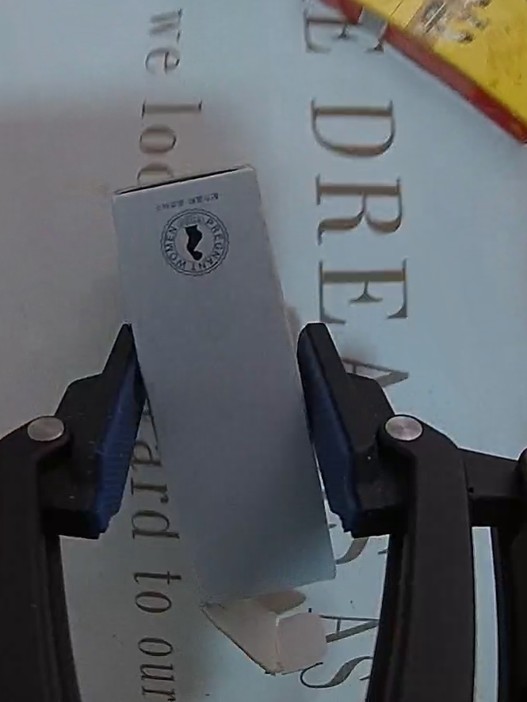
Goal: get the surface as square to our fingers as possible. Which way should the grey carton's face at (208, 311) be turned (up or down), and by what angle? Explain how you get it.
Normal (right, down, forward): [0.01, 0.16, -0.99]
Fingers: [-0.09, -0.53, 0.84]
Result: turn it down by 23 deg
